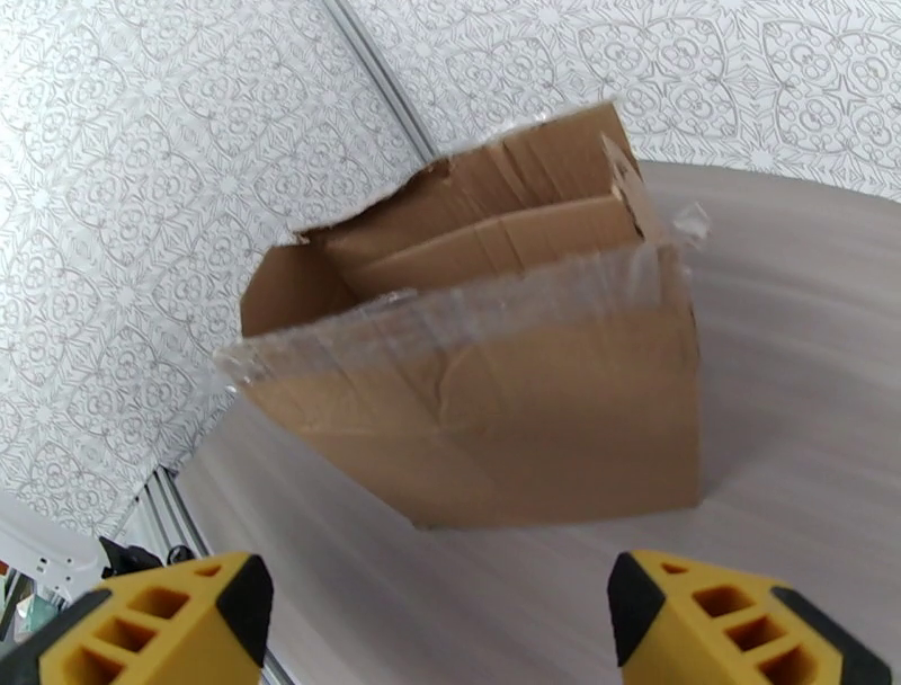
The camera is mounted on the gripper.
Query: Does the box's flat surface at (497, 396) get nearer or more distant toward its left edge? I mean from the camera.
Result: More distant
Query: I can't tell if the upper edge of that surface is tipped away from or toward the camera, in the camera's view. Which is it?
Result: Toward
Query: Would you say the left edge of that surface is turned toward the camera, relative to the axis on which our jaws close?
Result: No
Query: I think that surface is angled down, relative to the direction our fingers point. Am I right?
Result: Yes
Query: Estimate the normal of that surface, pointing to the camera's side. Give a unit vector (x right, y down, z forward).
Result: x=-0.16, y=0.74, z=-0.65
